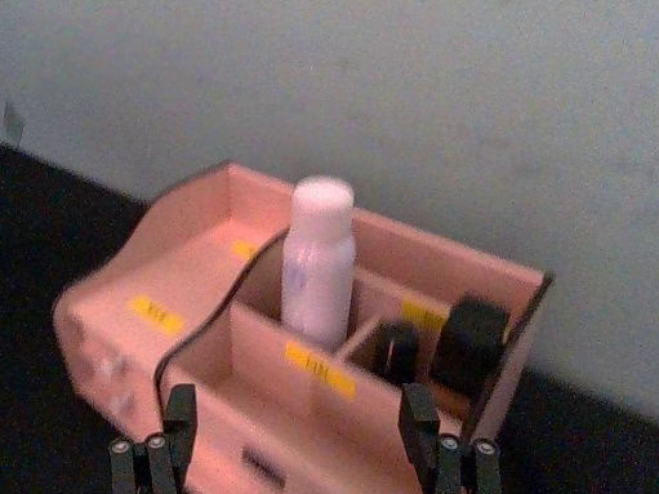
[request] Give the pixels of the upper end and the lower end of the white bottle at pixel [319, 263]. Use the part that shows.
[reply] [324, 177] and [314, 350]
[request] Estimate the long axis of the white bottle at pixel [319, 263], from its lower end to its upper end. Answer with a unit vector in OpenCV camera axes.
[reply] x=0.06, y=-0.88, z=-0.46
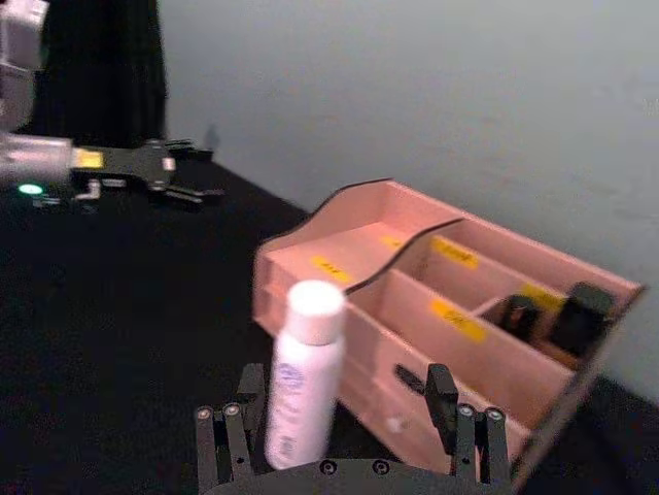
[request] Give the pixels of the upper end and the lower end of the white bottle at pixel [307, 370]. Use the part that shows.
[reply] [320, 281] and [293, 471]
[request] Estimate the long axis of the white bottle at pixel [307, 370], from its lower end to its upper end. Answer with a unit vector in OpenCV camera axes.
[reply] x=0.13, y=-0.90, z=-0.42
